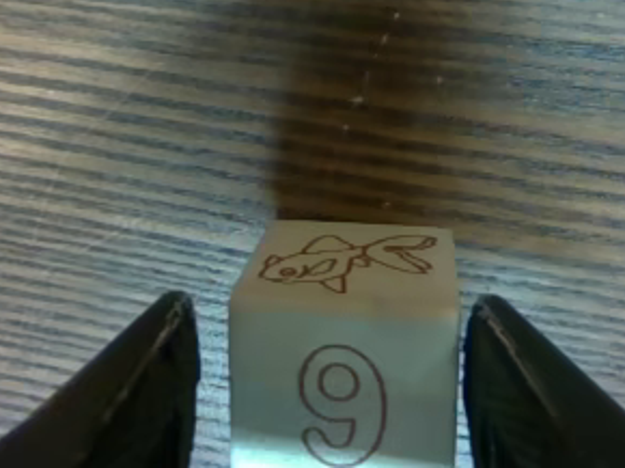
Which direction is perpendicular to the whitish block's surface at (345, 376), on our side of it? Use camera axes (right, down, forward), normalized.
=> x=-0.16, y=0.22, z=-0.96
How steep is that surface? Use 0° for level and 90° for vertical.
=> 9°
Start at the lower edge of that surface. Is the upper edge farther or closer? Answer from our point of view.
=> closer
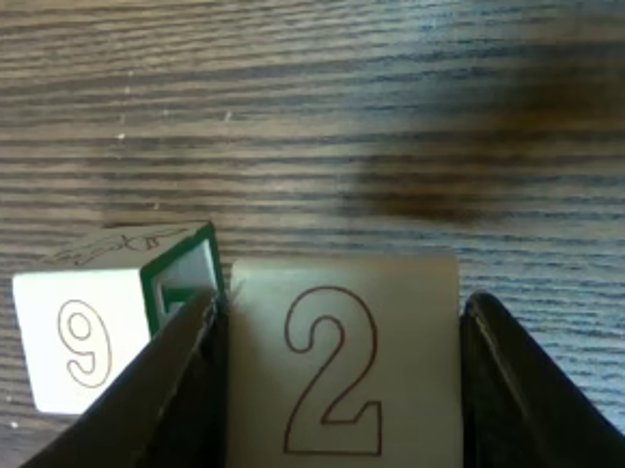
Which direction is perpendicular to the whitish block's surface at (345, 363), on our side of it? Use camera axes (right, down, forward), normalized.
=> x=-0.06, y=-0.17, z=-0.98
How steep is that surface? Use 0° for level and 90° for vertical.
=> 32°
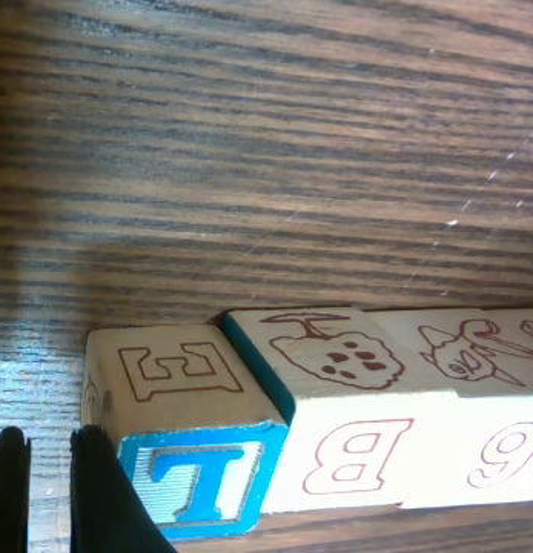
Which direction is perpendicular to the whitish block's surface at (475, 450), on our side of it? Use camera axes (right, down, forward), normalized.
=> x=0.47, y=0.43, z=-0.77
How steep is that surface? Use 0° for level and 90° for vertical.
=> 3°
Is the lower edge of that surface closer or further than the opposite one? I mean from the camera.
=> further
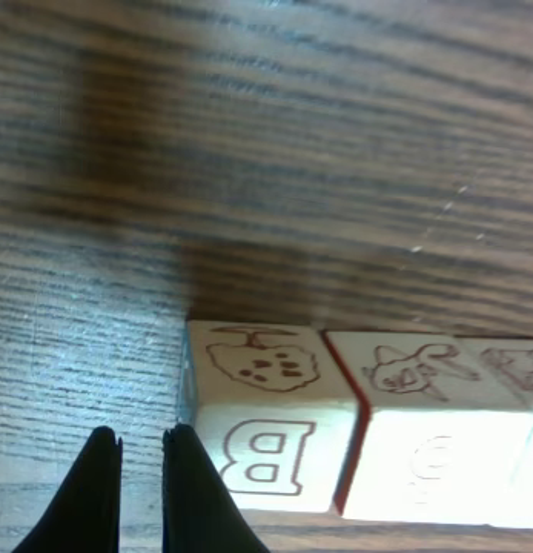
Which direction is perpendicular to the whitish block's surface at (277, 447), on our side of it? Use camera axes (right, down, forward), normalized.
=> x=0.22, y=0.36, z=-0.91
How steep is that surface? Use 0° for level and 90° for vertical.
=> 3°
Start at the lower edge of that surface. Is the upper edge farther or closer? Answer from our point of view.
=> closer
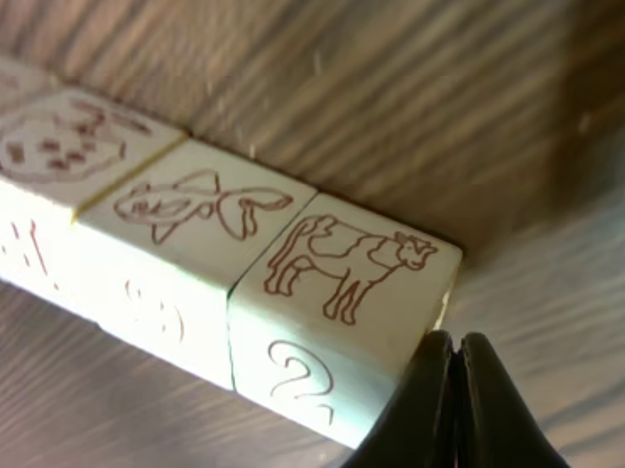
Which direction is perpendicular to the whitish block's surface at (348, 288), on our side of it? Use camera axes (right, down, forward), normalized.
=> x=0.00, y=-0.63, z=-0.78
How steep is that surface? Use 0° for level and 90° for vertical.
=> 83°
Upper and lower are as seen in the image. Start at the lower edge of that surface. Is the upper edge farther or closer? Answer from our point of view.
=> farther
